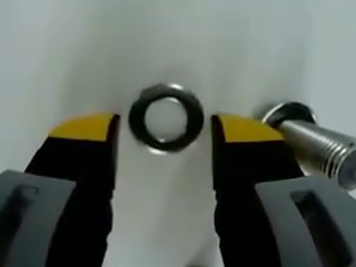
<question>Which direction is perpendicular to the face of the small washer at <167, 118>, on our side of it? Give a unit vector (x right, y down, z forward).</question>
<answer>(0.06, 0.25, -0.97)</answer>
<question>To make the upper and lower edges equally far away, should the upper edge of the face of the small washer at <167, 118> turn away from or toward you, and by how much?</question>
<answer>Turn it away from me by 11 degrees</answer>
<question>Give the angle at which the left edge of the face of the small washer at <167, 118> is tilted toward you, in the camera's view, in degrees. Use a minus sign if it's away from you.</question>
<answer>1</answer>
